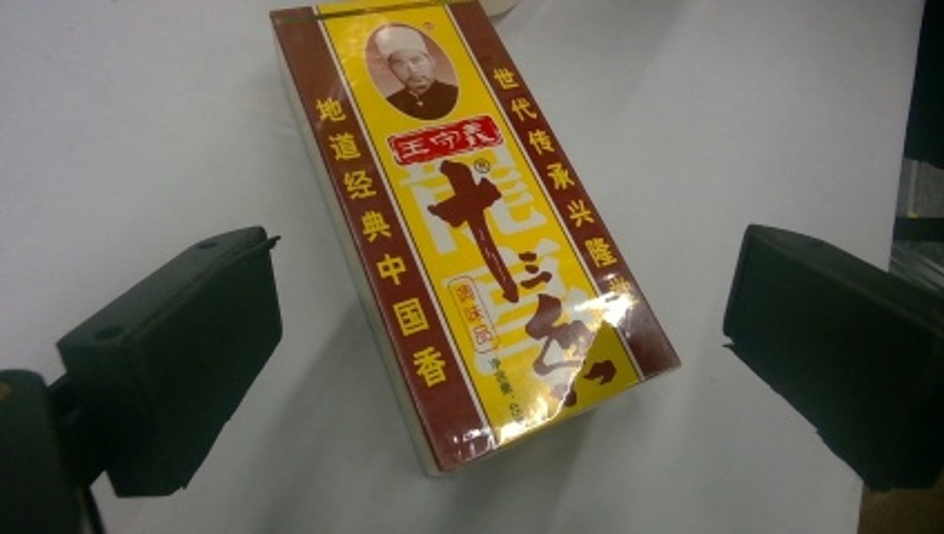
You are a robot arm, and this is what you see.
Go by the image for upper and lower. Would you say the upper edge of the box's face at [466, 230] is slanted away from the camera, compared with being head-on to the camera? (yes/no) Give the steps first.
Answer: Normal (right, down, forward): (0.21, -0.40, -0.89)
Result: yes
